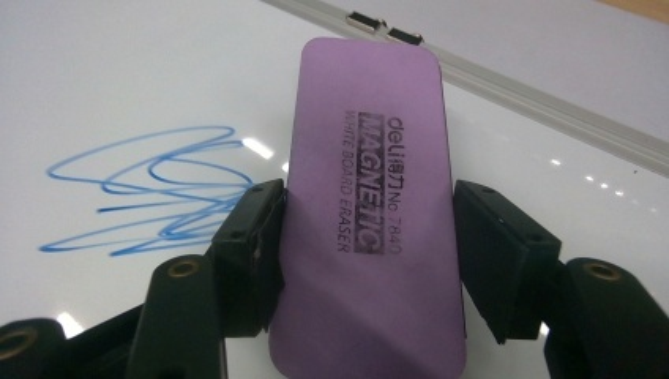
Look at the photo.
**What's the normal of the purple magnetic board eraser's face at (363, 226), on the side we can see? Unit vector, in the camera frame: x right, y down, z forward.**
[0.00, -0.35, -0.94]

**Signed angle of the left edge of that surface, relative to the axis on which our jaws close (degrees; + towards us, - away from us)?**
0

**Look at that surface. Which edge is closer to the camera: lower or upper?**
Lower.

